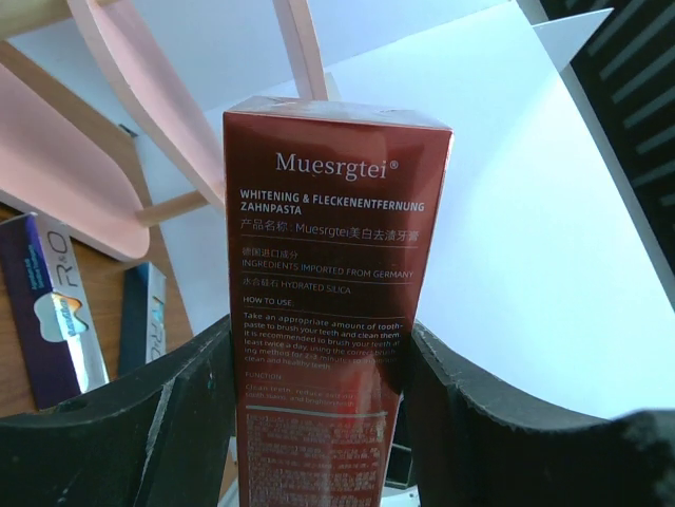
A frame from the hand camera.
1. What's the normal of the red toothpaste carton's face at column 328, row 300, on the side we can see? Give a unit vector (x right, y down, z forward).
x=0.01, y=0.41, z=-0.91
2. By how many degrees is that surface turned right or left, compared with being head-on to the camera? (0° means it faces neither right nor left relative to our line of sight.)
0 deg.
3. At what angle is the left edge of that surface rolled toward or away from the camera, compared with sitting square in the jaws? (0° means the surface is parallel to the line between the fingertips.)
1 deg toward.
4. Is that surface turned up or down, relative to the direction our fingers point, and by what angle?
24 deg up.
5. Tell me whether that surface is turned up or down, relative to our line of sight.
Down.
